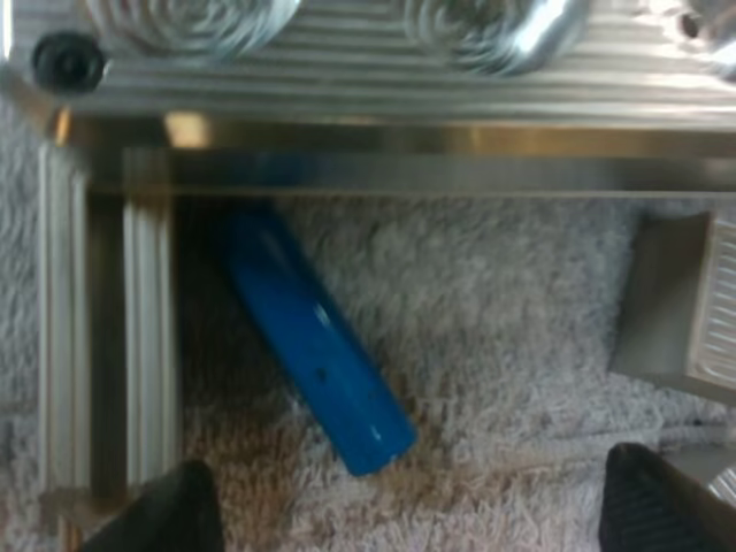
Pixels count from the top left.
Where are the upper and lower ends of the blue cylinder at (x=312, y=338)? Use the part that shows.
(x=235, y=213) and (x=388, y=463)
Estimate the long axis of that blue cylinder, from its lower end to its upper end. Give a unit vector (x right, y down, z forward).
(-0.52, -0.85, 0.07)
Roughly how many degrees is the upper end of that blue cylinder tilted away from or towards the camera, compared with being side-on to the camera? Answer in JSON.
{"direction": "away", "degrees": 2}
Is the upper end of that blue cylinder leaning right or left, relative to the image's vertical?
left
